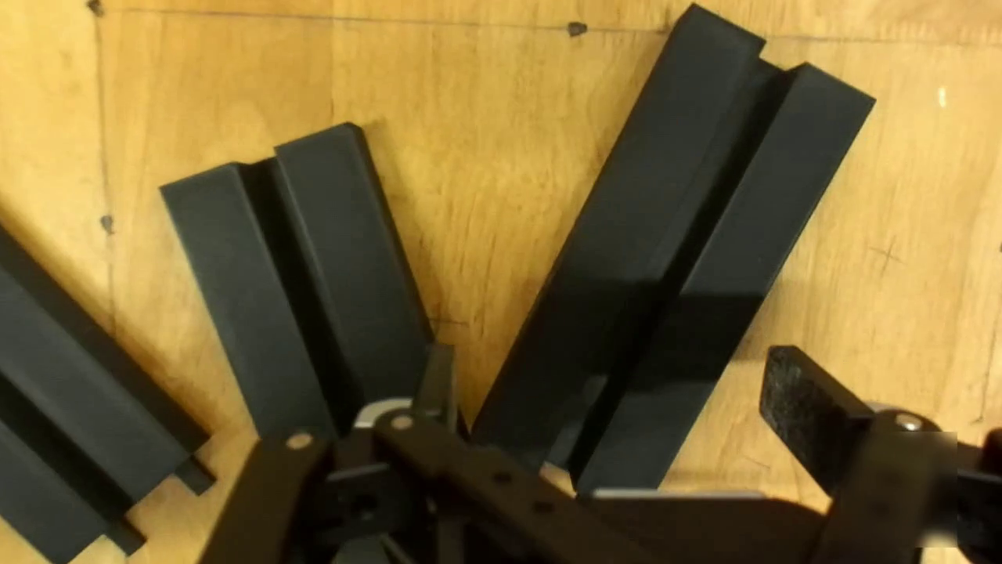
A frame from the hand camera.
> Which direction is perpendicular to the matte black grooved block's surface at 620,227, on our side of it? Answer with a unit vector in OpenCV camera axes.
x=-0.01, y=0.15, z=-0.99
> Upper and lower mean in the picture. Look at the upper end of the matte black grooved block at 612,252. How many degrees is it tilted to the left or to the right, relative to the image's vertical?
to the right by 28 deg
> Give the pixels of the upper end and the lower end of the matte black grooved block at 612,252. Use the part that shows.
734,22 and 504,457
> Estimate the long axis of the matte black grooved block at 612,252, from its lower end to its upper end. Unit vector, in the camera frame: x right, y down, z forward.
x=0.44, y=-0.88, z=-0.14
